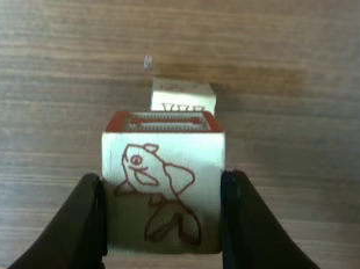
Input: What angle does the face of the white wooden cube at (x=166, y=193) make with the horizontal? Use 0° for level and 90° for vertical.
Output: 9 degrees
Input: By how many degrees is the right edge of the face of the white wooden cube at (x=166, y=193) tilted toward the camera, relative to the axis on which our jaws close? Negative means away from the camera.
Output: 2
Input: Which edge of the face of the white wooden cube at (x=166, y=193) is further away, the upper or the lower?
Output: Lower
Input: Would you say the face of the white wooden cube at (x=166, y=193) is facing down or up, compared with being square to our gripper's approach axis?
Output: Up
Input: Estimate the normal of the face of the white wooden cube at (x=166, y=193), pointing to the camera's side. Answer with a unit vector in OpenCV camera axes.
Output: x=0.01, y=0.19, z=-0.98
